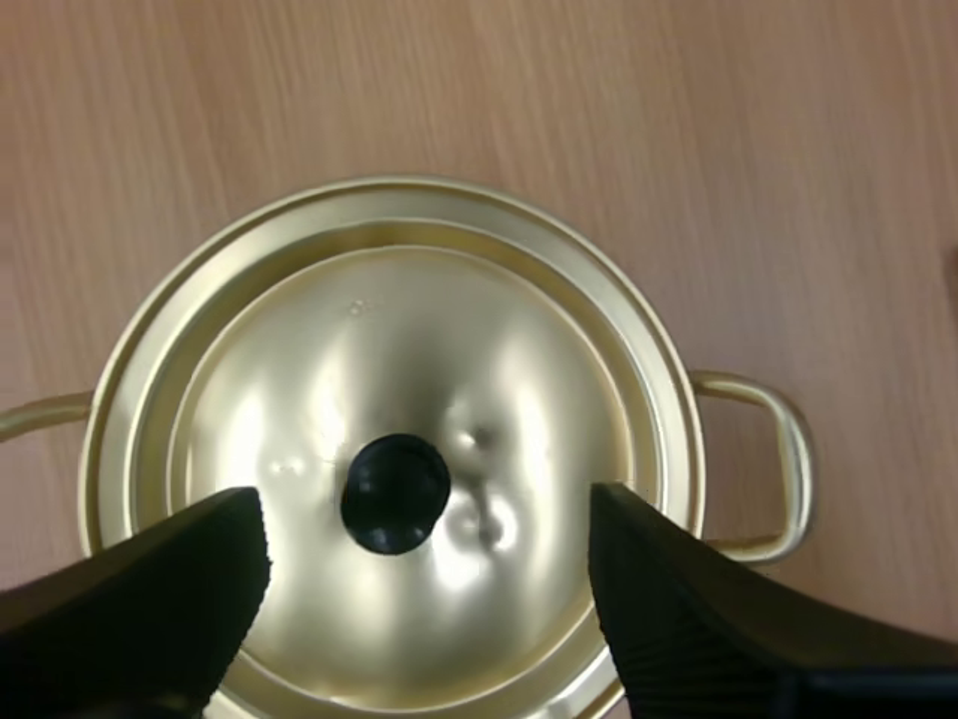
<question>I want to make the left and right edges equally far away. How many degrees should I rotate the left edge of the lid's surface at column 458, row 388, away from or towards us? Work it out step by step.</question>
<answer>Normal (right, down, forward): x=0.07, y=-0.06, z=-1.00
Result: turn it away from us by 2 deg</answer>
